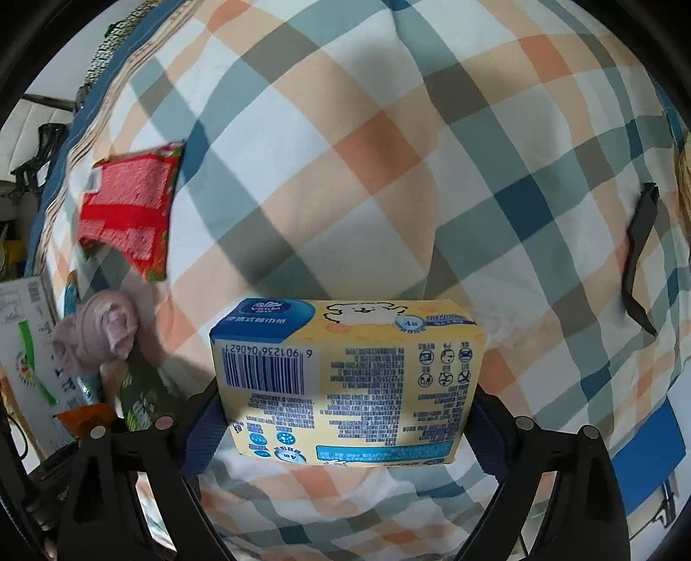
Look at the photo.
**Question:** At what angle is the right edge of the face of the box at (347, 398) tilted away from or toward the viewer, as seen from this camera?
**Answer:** Toward by 3 degrees

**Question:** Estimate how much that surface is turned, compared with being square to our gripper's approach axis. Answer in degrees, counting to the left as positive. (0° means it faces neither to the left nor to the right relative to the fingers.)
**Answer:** 3

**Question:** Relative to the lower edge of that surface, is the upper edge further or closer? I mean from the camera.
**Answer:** Closer

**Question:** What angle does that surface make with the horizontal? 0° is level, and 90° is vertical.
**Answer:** 6 degrees

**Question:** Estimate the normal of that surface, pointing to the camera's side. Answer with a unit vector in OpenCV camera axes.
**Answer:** [-0.05, 0.16, -0.99]

